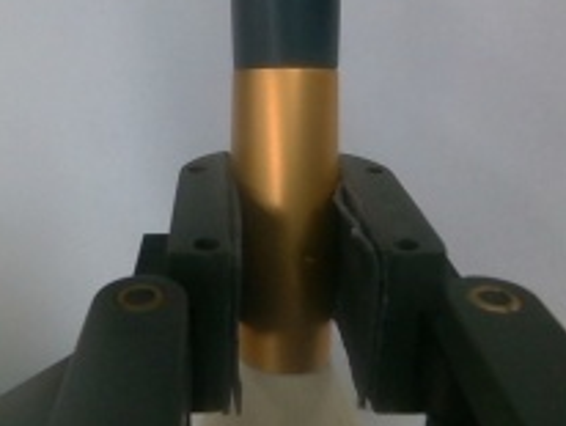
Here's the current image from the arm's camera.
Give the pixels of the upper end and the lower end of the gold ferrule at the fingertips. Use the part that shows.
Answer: [288, 70] and [287, 373]
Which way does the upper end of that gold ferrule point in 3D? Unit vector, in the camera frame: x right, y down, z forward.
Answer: [0.00, -0.94, -0.33]
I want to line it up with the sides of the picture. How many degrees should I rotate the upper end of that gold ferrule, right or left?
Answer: 0°
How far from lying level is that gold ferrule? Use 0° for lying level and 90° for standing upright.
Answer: 36°
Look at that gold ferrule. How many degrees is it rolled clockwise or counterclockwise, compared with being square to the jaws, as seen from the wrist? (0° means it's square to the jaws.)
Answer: counterclockwise by 2°
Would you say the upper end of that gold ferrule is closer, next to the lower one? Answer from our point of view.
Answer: yes
